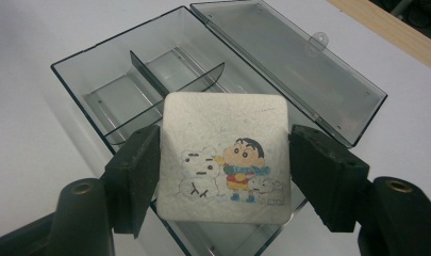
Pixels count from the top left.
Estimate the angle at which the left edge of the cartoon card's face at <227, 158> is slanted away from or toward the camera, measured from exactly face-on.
2 degrees toward.
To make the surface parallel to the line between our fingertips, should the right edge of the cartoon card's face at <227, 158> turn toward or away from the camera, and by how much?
Turn it 3 degrees away from the camera.
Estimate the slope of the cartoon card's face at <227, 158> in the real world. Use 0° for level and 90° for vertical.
15 degrees.
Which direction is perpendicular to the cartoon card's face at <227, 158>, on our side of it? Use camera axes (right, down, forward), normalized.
(-0.01, -0.26, -0.97)
